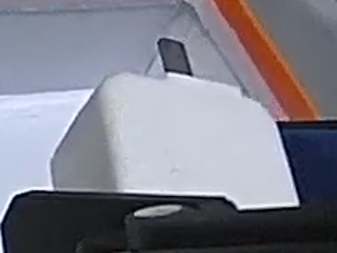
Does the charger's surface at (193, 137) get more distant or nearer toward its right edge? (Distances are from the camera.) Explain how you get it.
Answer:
Normal (right, down, forward): (0.40, -0.65, -0.65)
Result: More distant
